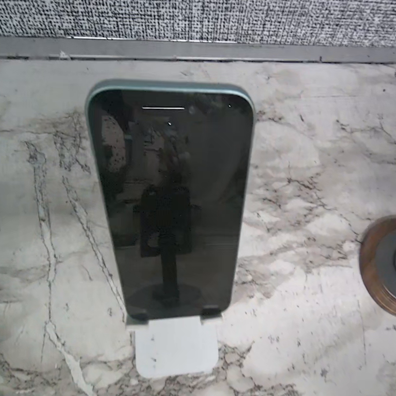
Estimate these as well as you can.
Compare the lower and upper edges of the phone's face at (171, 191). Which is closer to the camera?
Upper.
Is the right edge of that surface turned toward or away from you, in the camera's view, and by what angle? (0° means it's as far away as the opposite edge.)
Away by 2°.
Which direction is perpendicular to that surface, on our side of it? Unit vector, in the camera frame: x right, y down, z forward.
x=0.08, y=0.59, z=-0.81
